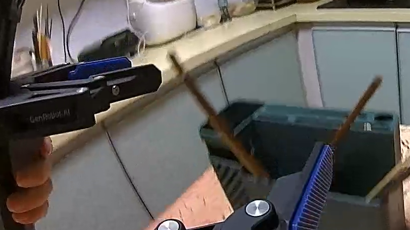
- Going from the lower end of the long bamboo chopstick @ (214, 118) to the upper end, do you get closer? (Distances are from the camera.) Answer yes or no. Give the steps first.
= Ends: upper (169, 51); lower (265, 180)
Axis, lower to upper (right, down, forward): x=-0.51, y=-0.64, z=-0.57
Result: yes
